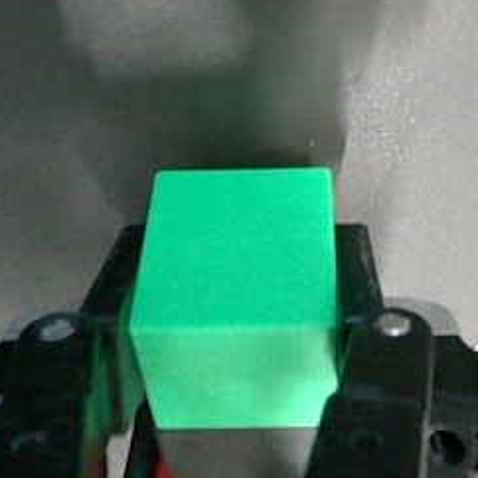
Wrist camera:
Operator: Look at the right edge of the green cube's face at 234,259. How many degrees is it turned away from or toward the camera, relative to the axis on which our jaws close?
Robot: 0°
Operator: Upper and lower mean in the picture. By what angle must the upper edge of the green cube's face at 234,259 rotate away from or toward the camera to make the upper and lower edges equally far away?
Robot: turn it toward the camera by 37°
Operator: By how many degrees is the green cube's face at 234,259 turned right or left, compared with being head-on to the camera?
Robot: left by 5°
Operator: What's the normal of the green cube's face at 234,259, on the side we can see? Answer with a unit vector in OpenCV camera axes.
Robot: x=-0.07, y=-0.62, z=-0.78
